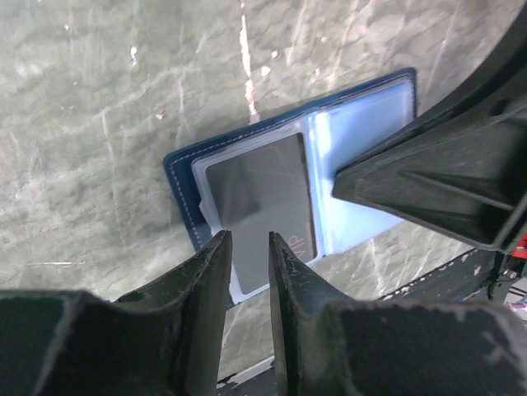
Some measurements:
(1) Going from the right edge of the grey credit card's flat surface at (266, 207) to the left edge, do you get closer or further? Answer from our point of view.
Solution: Closer.
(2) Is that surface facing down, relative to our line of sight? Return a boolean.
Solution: True
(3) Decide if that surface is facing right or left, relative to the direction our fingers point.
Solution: Right.
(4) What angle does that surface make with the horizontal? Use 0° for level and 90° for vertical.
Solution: 2 deg.
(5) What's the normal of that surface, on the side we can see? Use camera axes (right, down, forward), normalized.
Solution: [0.43, 0.35, -0.83]
